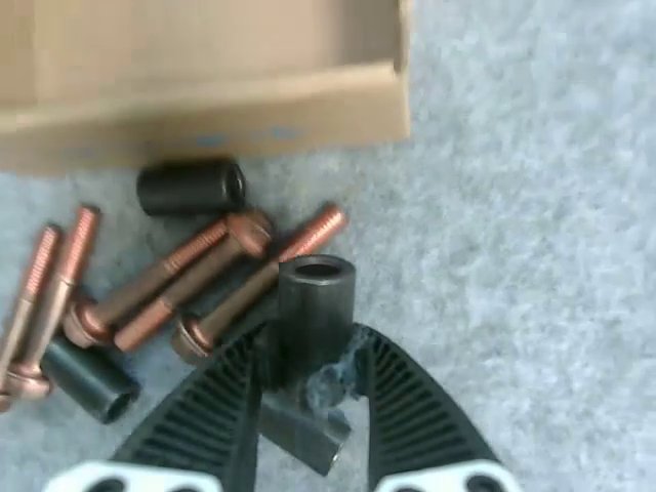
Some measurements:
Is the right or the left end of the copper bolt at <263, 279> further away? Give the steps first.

Ends: left <179, 355>; right <340, 209>
Axis, right to left (right, down, forward): x=-0.74, y=0.67, z=0.12
Result: left

